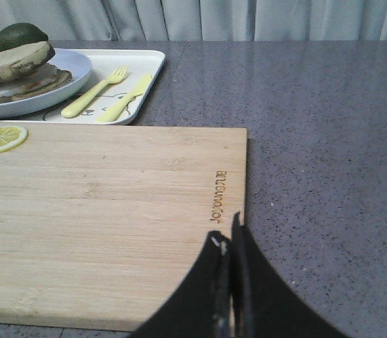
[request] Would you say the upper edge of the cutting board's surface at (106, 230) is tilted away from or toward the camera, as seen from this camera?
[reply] Away from the camera.
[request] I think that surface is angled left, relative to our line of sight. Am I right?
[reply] Yes.
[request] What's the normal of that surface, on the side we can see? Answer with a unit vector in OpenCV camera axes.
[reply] (-0.07, -0.78, -0.62)
